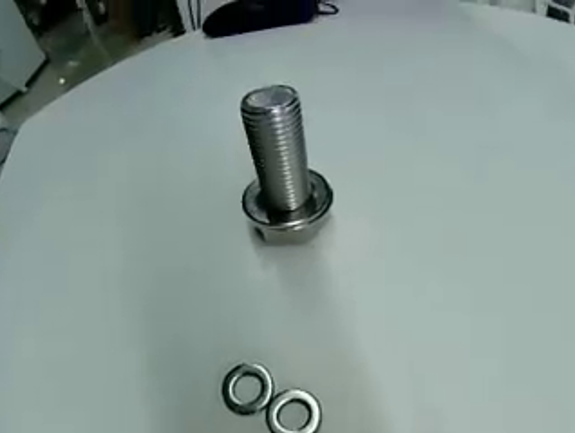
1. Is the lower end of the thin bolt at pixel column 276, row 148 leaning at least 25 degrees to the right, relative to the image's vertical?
no
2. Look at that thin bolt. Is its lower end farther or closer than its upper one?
farther
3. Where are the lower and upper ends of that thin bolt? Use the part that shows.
column 292, row 211 and column 261, row 88
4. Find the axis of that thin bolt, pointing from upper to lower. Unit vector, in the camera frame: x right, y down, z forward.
(0.18, 0.68, 0.71)
